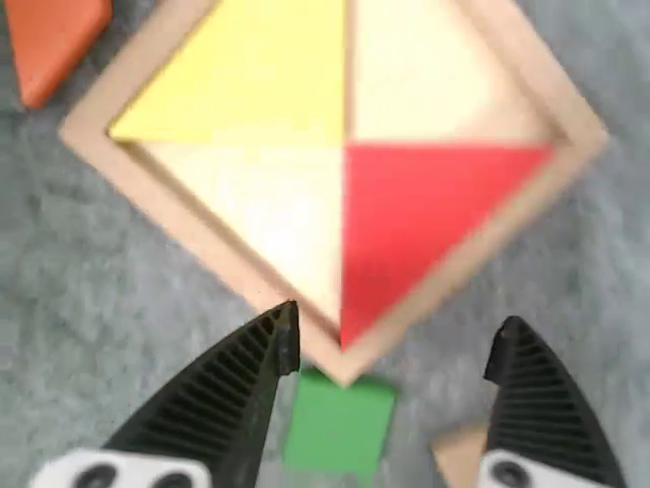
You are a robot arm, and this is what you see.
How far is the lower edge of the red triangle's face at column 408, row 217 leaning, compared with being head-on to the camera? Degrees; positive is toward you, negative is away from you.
-12
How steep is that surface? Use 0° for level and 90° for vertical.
1°
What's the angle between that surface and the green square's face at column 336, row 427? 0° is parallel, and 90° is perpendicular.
1°
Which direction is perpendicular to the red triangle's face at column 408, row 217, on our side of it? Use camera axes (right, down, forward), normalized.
[0.05, 0.26, -0.96]
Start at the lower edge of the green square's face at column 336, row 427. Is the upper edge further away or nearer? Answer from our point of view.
nearer
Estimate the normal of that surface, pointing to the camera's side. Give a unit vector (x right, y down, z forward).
[0.06, 0.25, -0.97]
